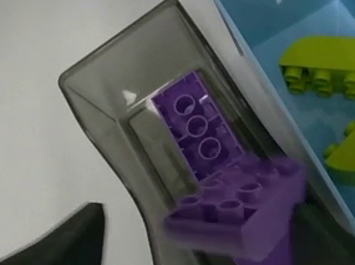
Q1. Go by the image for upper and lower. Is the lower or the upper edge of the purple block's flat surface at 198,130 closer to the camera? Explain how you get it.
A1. Normal (right, down, forward): (-0.46, -0.25, -0.85)
Result: Lower.

